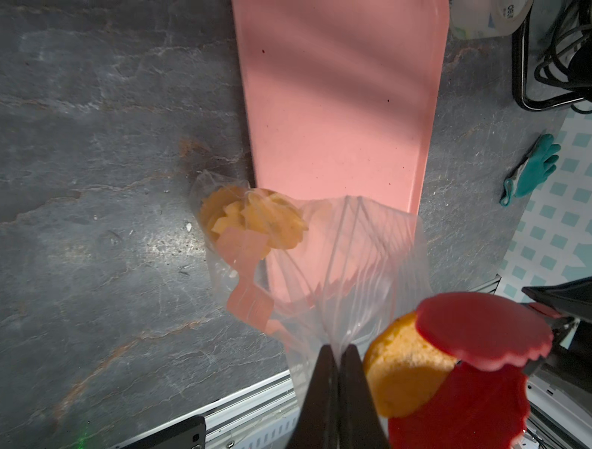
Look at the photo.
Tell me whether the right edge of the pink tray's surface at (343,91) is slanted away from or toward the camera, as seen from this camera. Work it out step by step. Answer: Normal (right, down, forward): (0.45, 0.40, -0.80)
Result: Away
